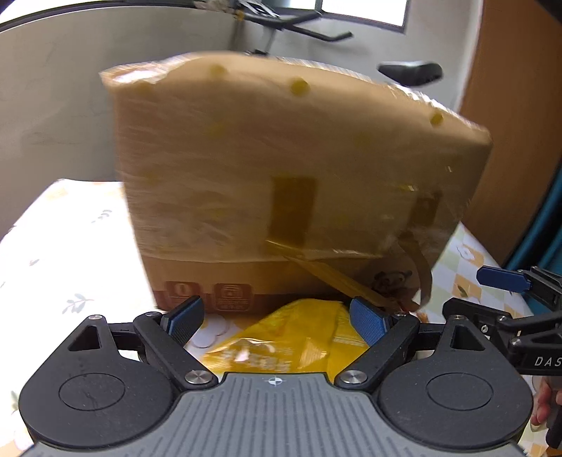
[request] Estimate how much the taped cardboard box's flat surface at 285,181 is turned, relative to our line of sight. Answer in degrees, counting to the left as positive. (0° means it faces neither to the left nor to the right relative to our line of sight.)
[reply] -7
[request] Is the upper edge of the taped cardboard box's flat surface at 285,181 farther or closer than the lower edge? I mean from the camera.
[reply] Closer.
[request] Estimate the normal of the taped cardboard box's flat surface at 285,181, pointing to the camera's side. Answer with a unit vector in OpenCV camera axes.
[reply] x=0.10, y=0.64, z=-0.77
